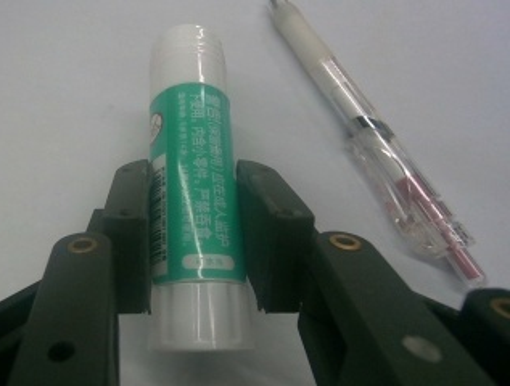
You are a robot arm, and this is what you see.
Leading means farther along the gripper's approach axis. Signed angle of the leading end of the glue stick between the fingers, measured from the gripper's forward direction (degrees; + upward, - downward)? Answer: 53
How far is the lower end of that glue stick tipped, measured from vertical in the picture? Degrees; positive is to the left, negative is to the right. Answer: -1
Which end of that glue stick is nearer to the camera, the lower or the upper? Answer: The lower end.
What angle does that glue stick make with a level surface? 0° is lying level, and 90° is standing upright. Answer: 7 deg.
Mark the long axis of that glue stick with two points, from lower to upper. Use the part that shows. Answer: (196,350) and (191,24)
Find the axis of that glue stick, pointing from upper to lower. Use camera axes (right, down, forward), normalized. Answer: [0.07, 0.94, -0.34]
